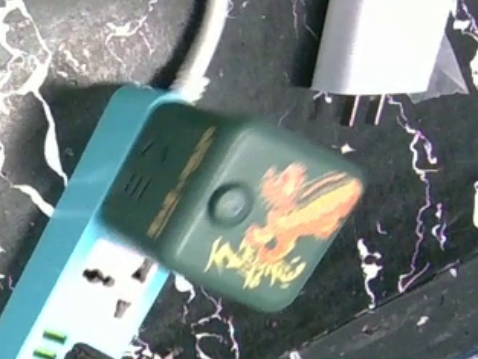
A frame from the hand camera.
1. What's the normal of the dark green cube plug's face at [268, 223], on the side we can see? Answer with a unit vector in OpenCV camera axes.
x=0.52, y=0.21, z=-0.83
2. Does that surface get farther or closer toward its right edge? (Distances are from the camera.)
Farther.
